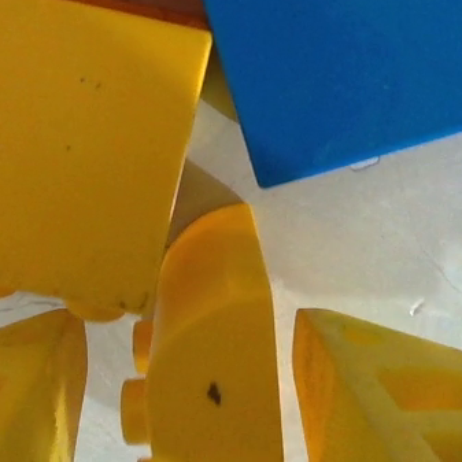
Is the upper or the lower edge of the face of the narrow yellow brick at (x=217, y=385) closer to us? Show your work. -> Normal (right, down, forward): (0.06, 0.35, -0.94)
Result: Upper
